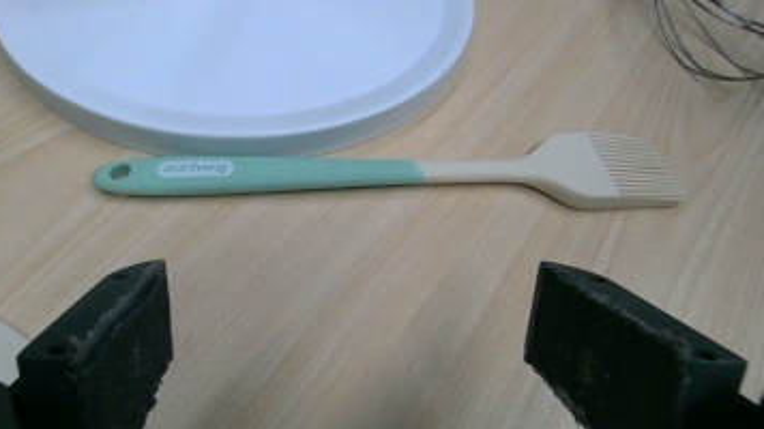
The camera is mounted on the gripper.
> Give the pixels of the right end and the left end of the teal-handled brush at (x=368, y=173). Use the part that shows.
(x=687, y=166) and (x=95, y=180)
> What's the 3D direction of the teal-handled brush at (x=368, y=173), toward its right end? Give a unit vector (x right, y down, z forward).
(0.97, -0.03, 0.26)
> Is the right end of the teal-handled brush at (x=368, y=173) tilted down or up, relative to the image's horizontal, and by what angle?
up by 1 degree
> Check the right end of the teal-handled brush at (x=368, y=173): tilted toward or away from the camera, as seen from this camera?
away
